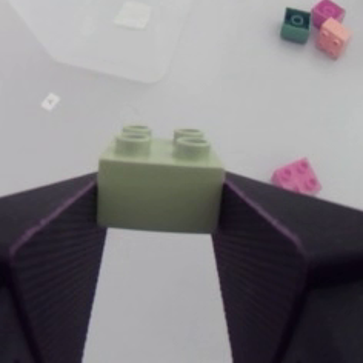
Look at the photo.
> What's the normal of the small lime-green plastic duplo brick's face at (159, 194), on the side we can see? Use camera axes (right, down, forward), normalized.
[0.06, 0.40, -0.92]
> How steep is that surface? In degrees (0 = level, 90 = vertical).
42°
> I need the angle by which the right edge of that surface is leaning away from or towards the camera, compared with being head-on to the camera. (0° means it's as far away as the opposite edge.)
0°
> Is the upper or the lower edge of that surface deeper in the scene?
lower
